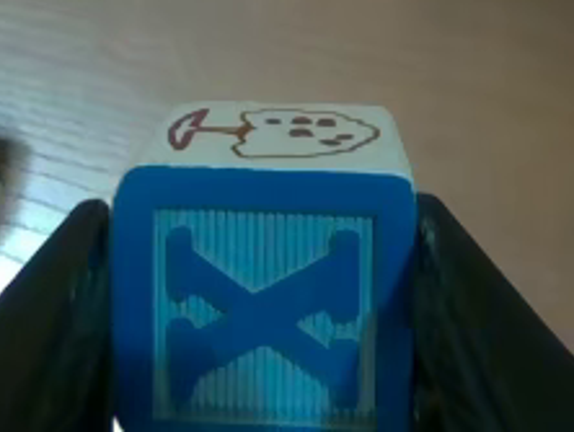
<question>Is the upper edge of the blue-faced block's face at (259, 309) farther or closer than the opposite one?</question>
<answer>Closer.</answer>
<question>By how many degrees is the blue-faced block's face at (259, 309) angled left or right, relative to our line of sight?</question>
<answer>0 degrees.</answer>
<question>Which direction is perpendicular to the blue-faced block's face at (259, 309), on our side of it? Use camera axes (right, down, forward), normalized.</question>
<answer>(0.02, 0.28, -0.96)</answer>
